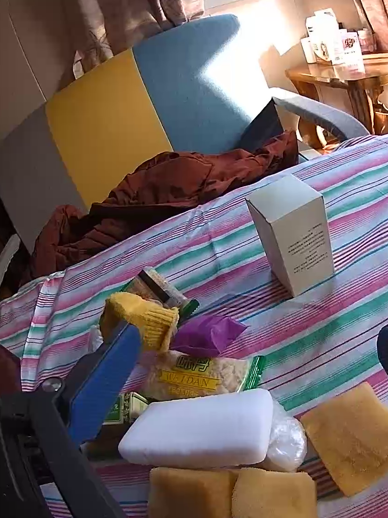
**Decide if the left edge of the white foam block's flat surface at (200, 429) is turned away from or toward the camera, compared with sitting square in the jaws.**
Away from the camera.

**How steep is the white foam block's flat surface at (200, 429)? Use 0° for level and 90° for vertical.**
26 deg.

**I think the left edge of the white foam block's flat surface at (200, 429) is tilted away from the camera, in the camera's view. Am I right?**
Yep.

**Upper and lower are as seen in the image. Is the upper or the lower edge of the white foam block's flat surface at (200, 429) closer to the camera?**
The lower edge.

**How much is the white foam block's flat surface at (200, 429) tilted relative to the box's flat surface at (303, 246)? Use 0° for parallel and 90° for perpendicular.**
69 deg.

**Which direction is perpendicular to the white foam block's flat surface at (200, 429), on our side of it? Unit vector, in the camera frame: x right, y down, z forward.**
[-0.28, -0.92, -0.26]

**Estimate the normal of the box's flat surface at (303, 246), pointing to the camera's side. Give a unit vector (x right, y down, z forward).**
[0.26, 0.54, -0.80]

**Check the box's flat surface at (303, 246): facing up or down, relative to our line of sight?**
Down.

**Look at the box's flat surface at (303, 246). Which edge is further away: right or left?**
The right edge.

